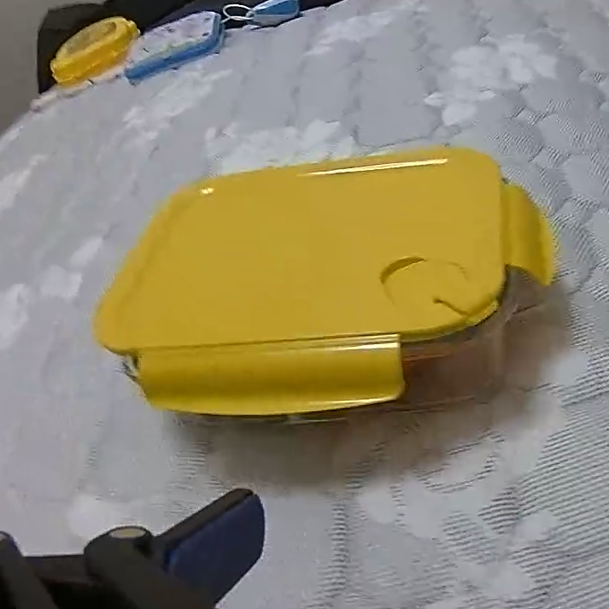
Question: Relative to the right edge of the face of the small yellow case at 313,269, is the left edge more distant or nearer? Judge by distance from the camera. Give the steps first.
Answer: Normal (right, down, forward): [-0.28, -0.75, -0.60]
Result: more distant

